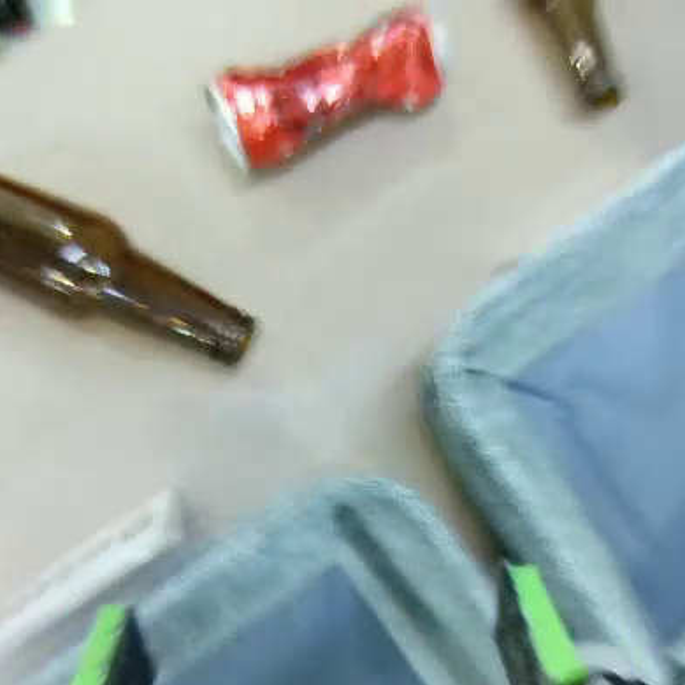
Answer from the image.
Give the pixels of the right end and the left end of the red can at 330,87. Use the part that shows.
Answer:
443,47 and 220,134
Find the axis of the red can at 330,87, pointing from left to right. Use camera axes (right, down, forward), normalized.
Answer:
[0.85, -0.47, 0.23]
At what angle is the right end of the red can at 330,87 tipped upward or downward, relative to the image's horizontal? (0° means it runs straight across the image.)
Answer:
21 deg up.
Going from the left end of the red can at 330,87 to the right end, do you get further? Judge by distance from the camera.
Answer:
Yes.
